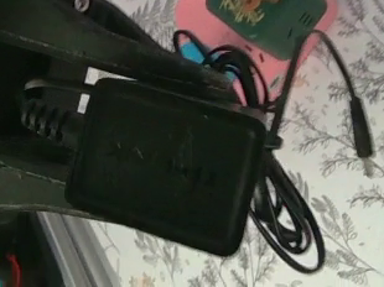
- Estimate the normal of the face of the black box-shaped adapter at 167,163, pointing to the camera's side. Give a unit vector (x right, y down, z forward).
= [-0.14, 0.10, -0.98]
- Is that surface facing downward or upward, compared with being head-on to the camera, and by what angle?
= down by 8°
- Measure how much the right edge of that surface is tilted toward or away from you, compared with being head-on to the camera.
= toward by 11°
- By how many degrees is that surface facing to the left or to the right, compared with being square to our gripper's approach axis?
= left by 12°
